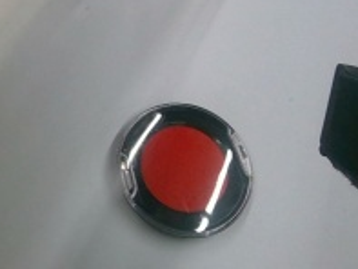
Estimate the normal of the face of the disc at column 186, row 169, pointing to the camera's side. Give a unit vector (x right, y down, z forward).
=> (0.21, -0.40, -0.89)
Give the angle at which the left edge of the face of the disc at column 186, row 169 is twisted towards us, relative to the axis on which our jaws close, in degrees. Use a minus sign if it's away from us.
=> 2
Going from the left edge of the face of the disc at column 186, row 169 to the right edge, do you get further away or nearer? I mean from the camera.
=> further away
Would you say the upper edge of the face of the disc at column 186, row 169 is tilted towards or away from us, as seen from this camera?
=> away
